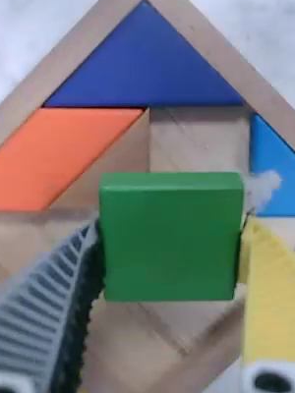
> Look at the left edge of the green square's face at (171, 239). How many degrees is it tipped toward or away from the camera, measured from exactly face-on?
4 degrees toward
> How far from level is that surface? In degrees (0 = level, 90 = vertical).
15 degrees
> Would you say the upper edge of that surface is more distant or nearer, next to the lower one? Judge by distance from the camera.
Nearer
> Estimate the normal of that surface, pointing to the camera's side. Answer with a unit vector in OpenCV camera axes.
x=0.02, y=0.42, z=-0.91
